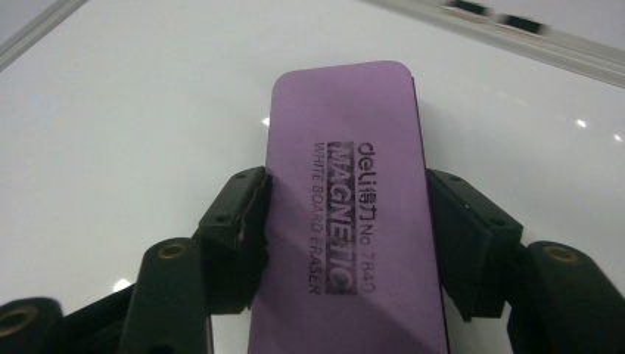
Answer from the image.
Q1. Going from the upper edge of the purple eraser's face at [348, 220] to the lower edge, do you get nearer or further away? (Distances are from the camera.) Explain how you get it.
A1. Normal (right, down, forward): (-0.16, -0.34, -0.93)
Result: nearer

